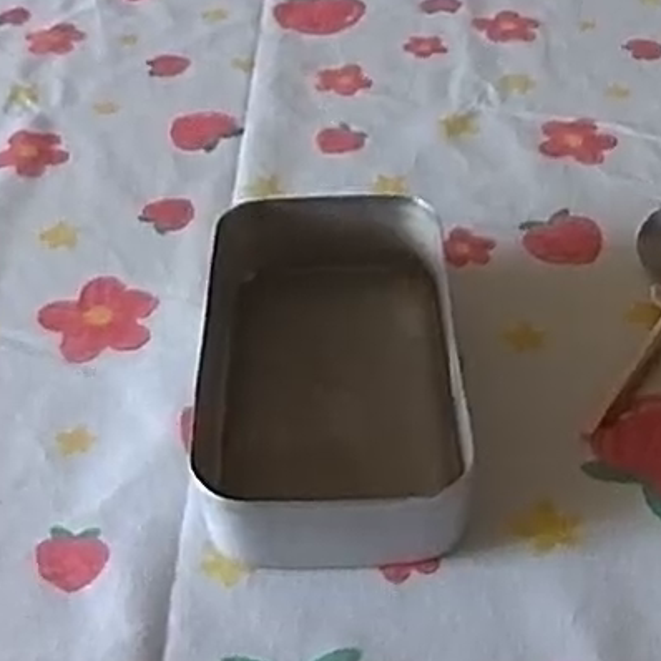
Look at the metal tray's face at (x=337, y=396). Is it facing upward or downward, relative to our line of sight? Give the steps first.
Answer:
Normal (right, down, forward): x=-0.05, y=-0.69, z=-0.72
Result: Upward.
